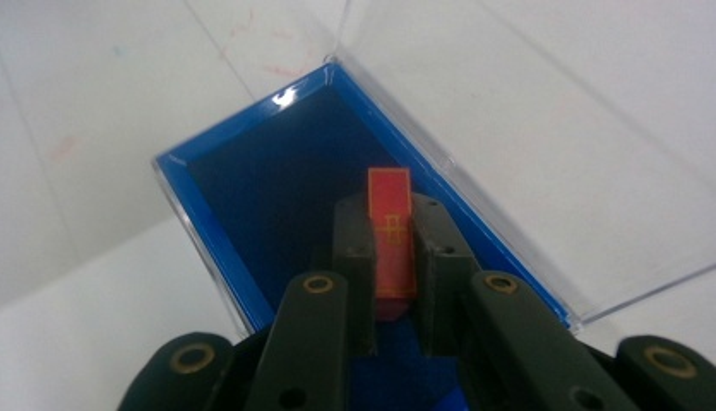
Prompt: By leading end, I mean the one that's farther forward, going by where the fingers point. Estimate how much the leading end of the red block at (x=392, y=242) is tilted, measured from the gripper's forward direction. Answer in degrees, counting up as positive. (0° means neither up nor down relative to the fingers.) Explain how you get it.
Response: Ends: upper (x=385, y=167); lower (x=399, y=319)
Axis, lower to upper (right, down, forward): x=-0.05, y=-0.92, z=0.39
Fingers: x=-0.02, y=-0.31, z=0.95
Result: 49

